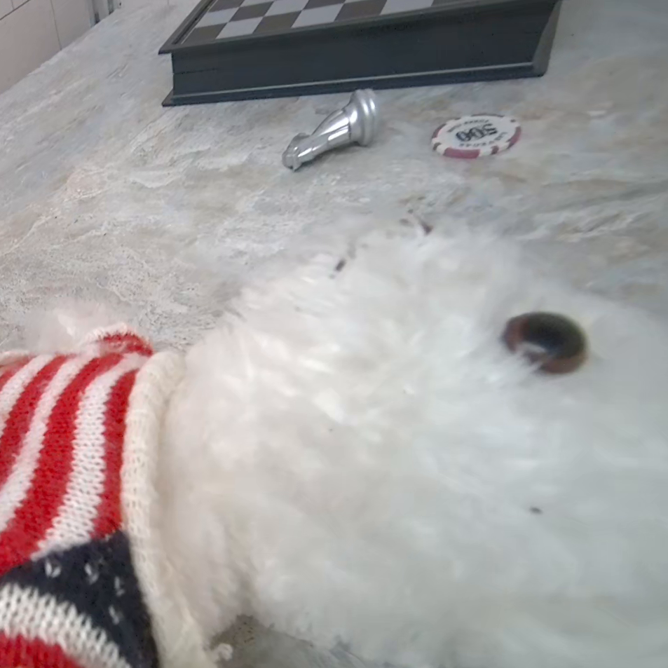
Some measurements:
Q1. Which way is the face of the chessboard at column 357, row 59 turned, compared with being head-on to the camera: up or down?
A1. Down

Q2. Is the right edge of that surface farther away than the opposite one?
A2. No

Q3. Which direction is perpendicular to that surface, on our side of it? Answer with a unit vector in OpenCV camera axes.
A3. [-0.19, 0.60, -0.78]

